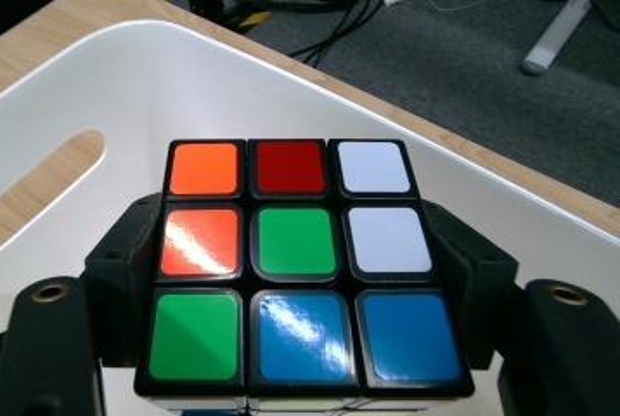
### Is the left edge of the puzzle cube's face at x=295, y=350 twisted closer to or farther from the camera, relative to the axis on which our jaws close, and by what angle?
farther by 2°

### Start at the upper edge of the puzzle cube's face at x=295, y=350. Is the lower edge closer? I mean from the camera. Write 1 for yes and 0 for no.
1

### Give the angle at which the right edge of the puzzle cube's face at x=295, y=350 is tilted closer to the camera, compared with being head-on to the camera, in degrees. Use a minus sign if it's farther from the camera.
-4

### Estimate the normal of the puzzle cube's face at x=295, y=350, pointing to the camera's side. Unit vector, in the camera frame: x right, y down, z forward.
x=0.10, y=-0.60, z=-0.80

